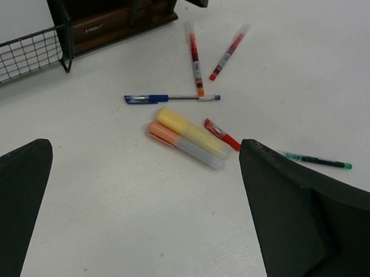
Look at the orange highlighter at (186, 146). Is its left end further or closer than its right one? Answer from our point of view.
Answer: Closer.
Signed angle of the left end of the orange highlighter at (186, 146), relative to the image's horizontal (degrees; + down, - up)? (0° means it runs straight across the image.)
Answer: -28
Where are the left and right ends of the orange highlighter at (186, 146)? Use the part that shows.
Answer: (149, 126) and (224, 167)
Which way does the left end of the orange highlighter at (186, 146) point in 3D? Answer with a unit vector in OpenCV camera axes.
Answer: x=-0.87, y=-0.47, z=-0.14
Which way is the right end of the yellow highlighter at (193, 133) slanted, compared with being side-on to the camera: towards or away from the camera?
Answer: Away.
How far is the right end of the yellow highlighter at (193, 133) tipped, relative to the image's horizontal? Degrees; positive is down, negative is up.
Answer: 31
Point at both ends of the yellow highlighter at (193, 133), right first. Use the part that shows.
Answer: (229, 154) and (159, 112)
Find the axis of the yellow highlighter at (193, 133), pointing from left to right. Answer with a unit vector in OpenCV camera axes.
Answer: x=0.85, y=0.51, z=0.16
